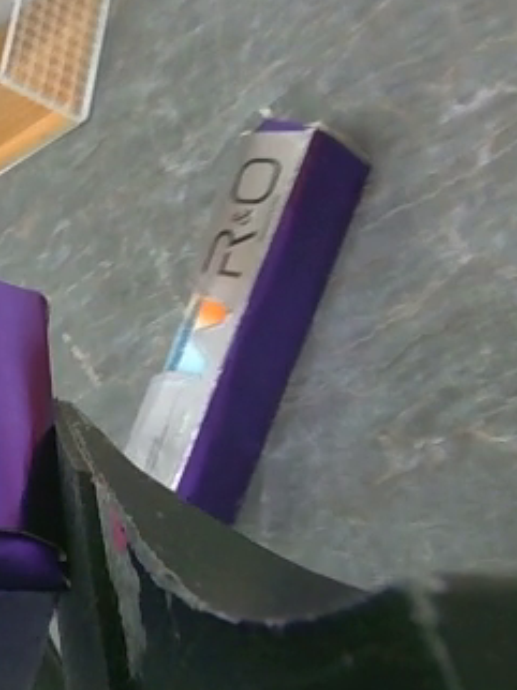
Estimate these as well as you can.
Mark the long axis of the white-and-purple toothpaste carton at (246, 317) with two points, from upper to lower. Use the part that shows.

(319, 125) and (175, 501)

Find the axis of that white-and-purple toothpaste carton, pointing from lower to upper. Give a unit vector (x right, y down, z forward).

[0.35, -0.93, 0.08]

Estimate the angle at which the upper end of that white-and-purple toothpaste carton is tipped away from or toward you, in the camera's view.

7 degrees away

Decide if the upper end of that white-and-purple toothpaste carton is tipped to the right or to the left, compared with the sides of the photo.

right

